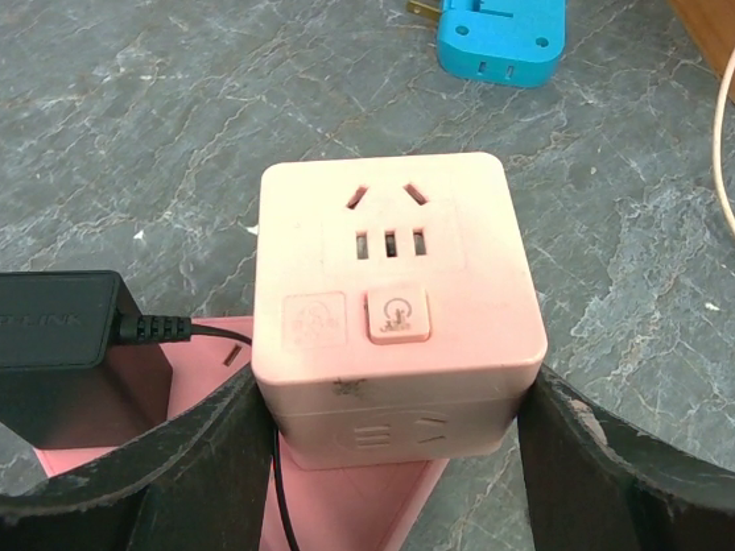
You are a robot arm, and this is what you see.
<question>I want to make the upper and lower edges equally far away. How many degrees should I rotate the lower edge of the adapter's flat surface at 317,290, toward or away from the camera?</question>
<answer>turn it 34° away from the camera</answer>
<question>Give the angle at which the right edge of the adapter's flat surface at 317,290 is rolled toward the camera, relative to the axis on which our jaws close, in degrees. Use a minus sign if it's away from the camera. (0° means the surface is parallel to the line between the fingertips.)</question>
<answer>-1</answer>
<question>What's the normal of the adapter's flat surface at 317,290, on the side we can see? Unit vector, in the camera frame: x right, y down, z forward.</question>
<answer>x=-0.04, y=-0.57, z=-0.82</answer>
